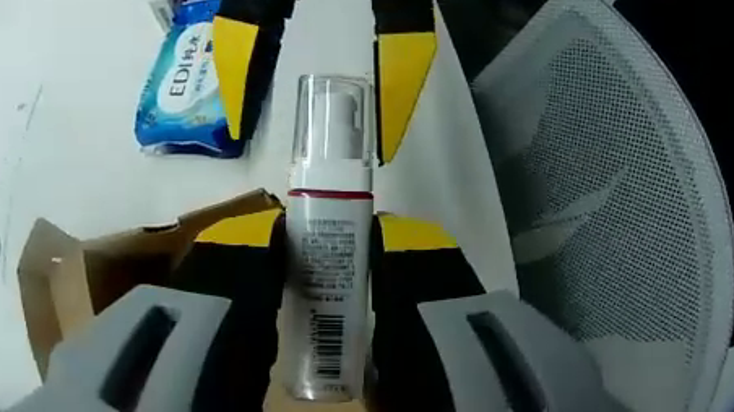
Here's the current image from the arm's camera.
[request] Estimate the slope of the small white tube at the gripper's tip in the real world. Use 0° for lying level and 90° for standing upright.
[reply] 7 deg
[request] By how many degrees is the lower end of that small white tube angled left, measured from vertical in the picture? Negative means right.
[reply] 1
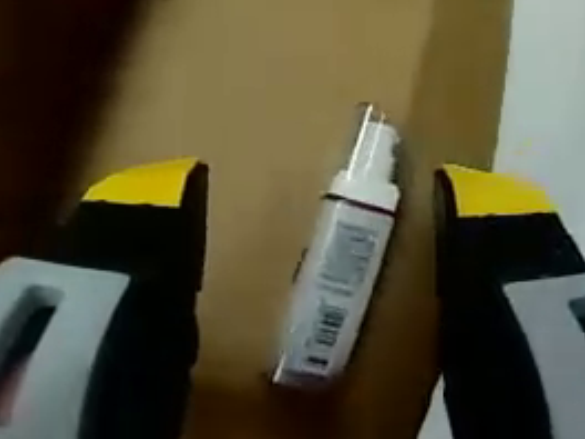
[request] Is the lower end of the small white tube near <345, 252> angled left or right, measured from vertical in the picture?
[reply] Left
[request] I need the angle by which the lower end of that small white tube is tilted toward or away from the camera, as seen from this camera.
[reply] 1 deg toward
